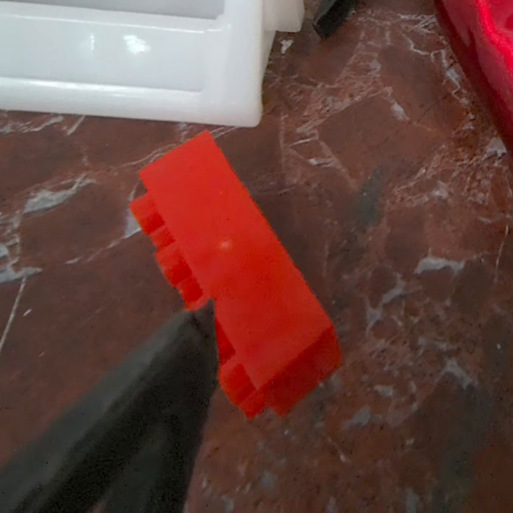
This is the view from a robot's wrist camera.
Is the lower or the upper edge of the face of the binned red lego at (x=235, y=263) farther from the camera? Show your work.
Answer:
Normal (right, down, forward): x=-0.19, y=-0.36, z=-0.91
Result: The upper edge
